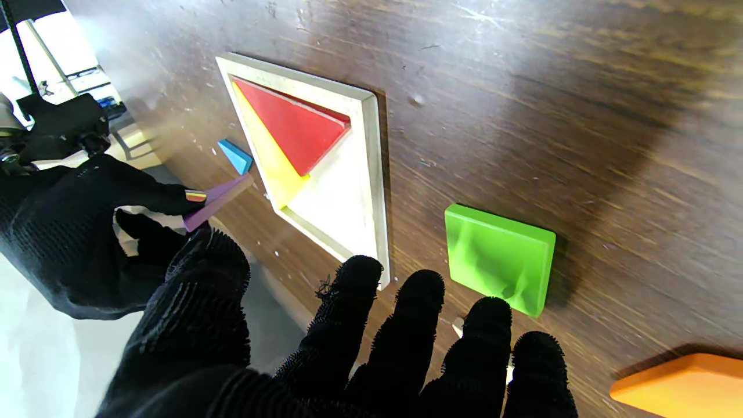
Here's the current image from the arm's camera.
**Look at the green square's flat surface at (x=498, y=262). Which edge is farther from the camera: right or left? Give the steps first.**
Normal (right, down, forward): x=-0.69, y=0.52, z=-0.51
Result: The left edge.

